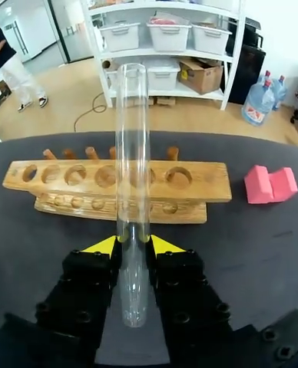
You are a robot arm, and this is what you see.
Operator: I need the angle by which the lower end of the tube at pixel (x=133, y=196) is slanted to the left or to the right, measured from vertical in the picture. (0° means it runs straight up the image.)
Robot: 0 degrees
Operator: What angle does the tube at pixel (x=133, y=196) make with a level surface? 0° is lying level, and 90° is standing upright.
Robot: 26 degrees
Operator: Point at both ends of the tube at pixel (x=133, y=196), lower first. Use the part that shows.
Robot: (x=134, y=327) and (x=134, y=63)
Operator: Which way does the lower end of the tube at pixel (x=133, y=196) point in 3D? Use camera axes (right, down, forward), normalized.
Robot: x=0.00, y=1.00, z=0.01
